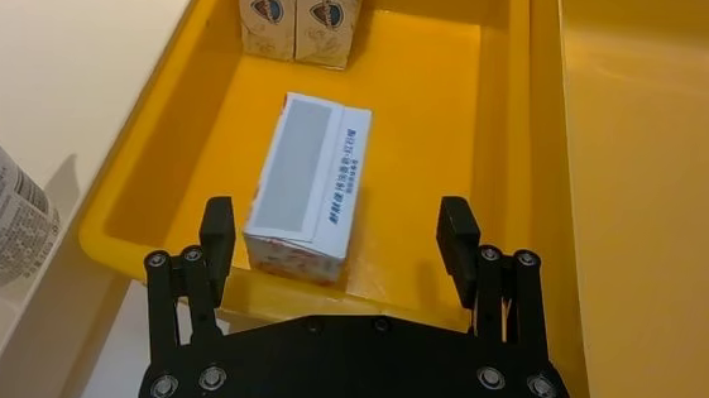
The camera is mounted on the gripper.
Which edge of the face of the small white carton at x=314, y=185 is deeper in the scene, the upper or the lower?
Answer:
upper
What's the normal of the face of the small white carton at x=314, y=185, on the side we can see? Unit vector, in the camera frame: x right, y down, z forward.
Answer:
(0.12, -0.39, -0.91)
